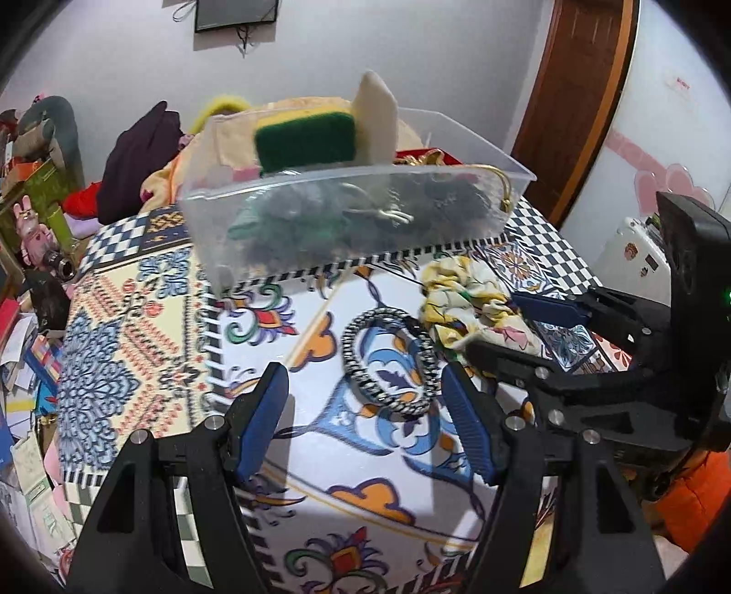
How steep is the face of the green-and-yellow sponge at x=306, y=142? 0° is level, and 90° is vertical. 87°
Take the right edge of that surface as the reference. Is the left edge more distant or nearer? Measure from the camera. nearer
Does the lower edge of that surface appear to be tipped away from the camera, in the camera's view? yep
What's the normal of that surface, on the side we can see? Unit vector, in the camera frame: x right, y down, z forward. x=0.30, y=0.79, z=-0.53
